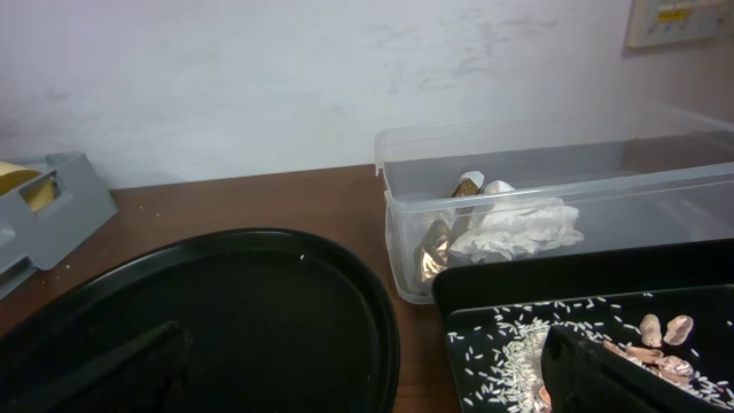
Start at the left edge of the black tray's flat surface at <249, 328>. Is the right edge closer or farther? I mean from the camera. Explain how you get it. Normal (right, down, forward): (-0.13, -0.86, -0.50)
Result: Closer
